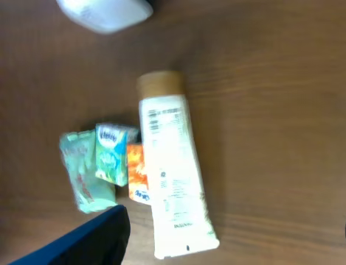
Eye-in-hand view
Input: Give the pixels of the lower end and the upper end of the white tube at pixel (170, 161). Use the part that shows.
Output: (185, 256) and (156, 72)
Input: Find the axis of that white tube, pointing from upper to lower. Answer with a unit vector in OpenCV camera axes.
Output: (0.14, 0.98, 0.10)
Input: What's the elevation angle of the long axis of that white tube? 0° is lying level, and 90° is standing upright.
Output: 5°
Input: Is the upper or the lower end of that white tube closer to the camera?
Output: upper
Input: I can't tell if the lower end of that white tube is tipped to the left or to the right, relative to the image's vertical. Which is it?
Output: right
